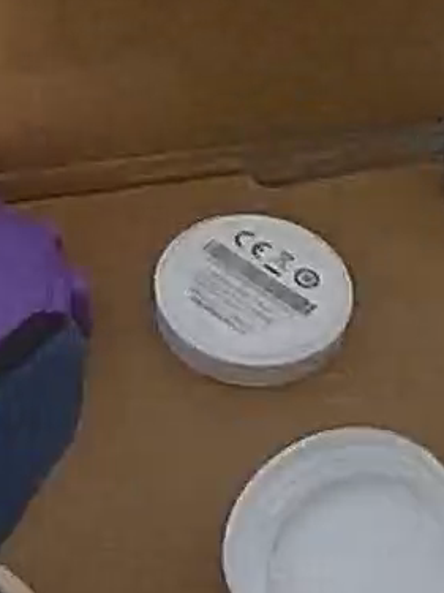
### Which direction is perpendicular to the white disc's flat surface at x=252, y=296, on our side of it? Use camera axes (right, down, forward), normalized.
(0.07, -0.57, -0.82)

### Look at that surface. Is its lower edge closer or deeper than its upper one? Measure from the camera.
Closer.

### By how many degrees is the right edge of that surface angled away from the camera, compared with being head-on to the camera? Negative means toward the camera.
6

